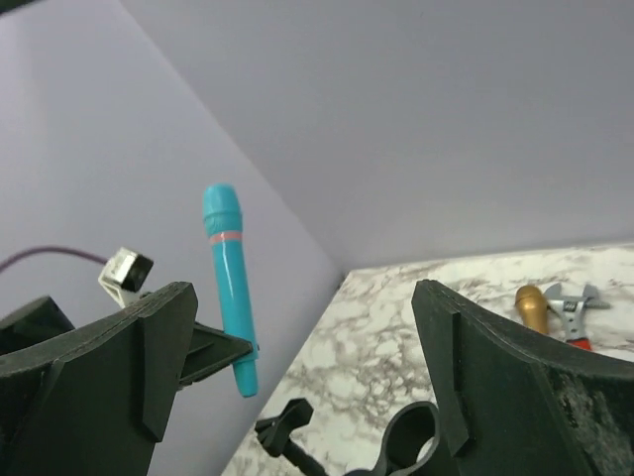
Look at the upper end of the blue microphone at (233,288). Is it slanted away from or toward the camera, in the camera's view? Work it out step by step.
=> Ends: upper (217,184); lower (250,396)
Axis, lower to upper (right, down, forward): [-0.20, -0.95, 0.24]
Result: Away from the camera
